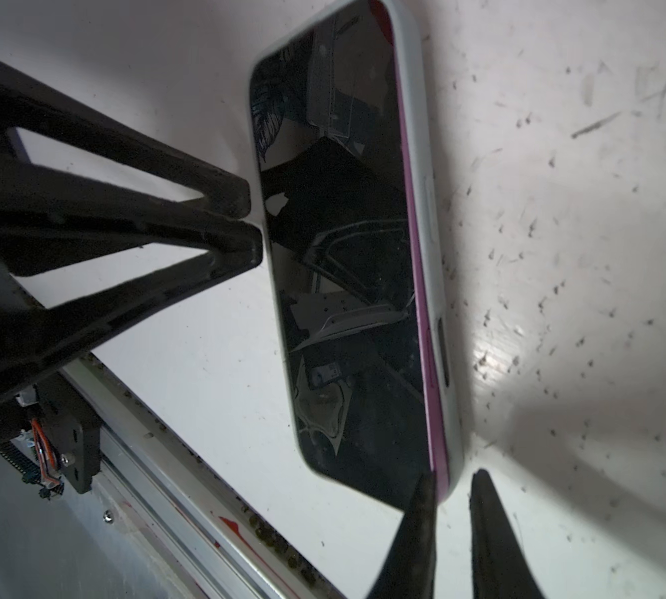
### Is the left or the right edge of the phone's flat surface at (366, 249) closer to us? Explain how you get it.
Normal (right, down, forward): (-0.74, 0.16, -0.66)
Result: the right edge

